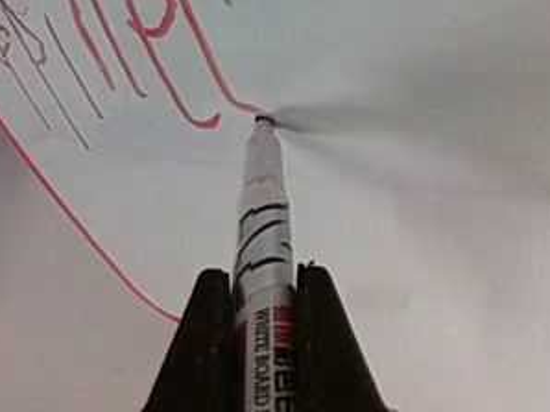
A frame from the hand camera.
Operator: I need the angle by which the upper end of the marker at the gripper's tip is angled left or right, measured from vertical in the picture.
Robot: 0°
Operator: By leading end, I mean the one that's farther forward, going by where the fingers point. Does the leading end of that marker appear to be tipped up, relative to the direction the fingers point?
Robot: no
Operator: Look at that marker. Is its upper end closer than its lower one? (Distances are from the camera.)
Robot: no
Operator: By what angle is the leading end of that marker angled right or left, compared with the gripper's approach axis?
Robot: 0°
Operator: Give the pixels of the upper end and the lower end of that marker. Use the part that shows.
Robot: 263,117 and 264,411
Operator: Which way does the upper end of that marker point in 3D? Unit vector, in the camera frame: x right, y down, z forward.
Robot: [-0.02, -0.52, 0.85]
